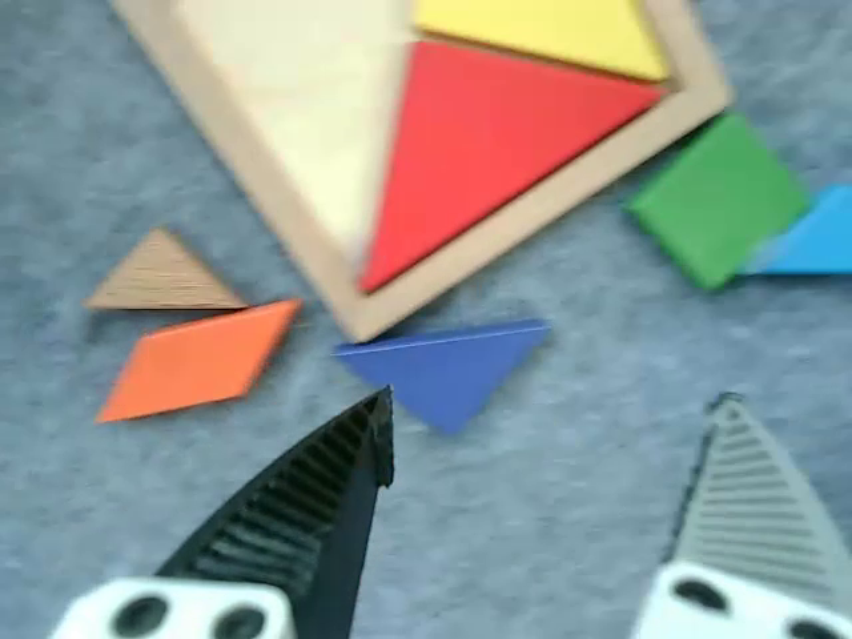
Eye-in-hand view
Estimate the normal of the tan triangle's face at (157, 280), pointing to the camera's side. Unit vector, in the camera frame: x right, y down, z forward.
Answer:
x=-0.04, y=0.22, z=-0.98
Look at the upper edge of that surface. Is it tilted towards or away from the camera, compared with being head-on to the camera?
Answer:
Towards the camera
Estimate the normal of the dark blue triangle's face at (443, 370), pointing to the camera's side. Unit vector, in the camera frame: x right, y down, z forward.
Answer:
x=-0.07, y=0.26, z=-0.96
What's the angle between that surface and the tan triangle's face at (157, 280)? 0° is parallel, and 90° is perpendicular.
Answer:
3 deg
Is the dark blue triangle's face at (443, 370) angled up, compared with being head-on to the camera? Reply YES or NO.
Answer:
NO
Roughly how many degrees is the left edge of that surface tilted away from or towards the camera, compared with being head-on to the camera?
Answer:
3 deg away from the camera
